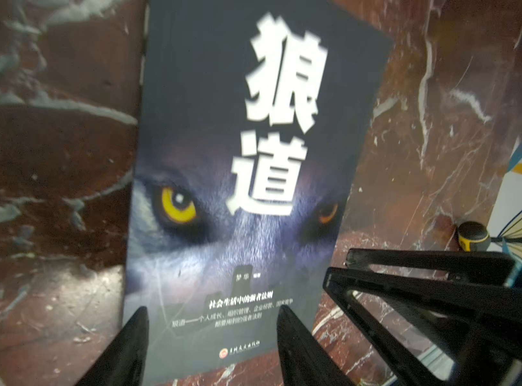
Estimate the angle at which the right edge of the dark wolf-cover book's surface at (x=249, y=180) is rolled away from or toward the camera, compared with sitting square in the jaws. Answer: away by 23°
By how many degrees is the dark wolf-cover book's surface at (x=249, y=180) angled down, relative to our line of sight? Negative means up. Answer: 13
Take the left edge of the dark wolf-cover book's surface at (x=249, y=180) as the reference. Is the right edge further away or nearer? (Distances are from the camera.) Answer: further away
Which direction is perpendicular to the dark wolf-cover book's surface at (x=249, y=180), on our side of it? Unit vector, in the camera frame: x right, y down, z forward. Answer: x=0.57, y=0.24, z=-0.79
